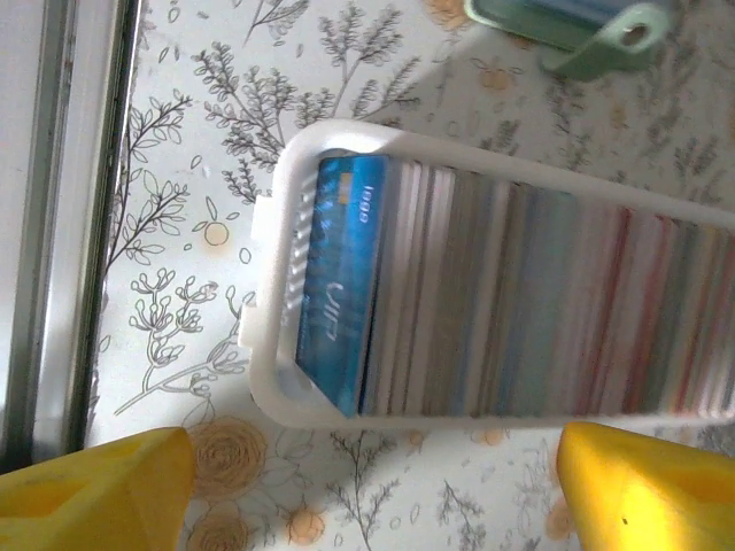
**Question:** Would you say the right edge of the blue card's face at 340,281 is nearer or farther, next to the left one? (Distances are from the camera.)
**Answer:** nearer

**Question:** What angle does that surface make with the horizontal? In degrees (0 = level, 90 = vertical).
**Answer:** 79°

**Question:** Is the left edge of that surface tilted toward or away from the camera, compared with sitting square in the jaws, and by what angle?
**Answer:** 59° away

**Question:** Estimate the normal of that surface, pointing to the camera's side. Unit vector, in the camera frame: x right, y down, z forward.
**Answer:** [-0.86, -0.04, -0.51]

